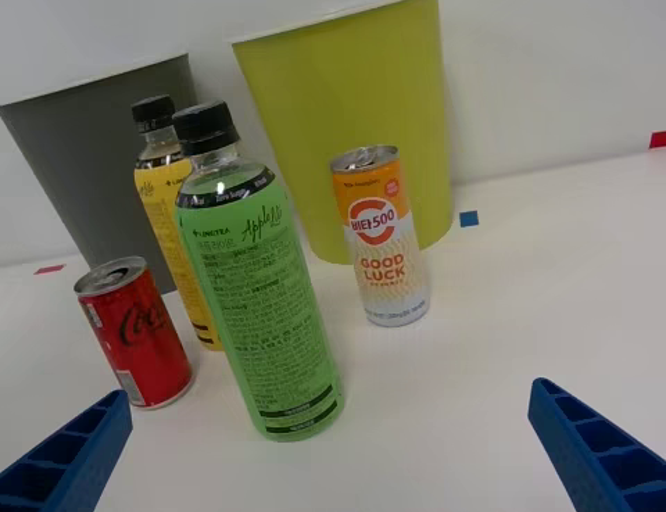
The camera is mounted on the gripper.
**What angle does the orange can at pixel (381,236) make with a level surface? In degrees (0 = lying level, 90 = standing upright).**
89 degrees.

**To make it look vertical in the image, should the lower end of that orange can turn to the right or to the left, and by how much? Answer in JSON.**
{"turn": "left", "degrees": 13}

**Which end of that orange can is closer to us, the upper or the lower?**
Upper.

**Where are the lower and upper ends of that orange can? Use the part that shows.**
(402,324) and (360,148)

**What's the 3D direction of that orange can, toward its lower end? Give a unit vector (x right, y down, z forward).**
(0.25, 0.87, 0.43)

